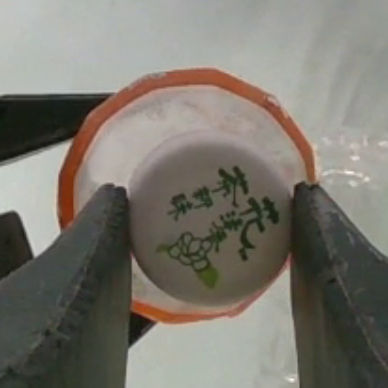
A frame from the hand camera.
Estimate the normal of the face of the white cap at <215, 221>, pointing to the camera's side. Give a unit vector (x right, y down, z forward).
(0.07, 0.19, -0.98)
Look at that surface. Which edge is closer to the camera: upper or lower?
the upper edge
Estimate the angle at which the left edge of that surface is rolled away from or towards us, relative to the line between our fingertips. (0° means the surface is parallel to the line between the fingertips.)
6 degrees towards us
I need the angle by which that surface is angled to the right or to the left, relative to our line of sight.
5 degrees to the right
